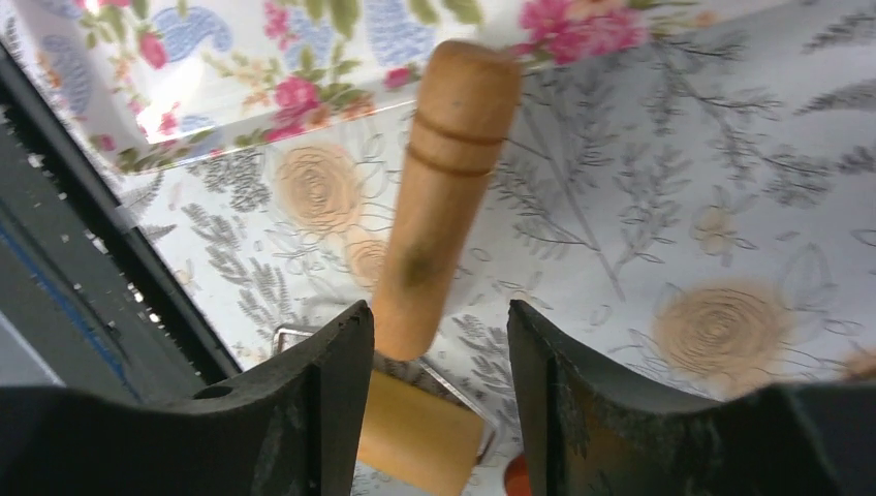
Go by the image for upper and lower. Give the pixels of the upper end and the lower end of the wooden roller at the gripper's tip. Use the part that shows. 483,47 and 394,359
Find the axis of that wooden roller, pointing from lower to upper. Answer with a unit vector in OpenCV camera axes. (0.25, -0.82, -0.52)
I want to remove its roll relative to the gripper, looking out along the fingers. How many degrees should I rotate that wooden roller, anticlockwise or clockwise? Turn it anticlockwise by 16°.
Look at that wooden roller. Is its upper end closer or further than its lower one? Closer.
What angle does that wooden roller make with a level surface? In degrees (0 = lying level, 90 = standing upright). 3°.
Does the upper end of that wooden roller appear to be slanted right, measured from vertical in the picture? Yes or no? Yes.
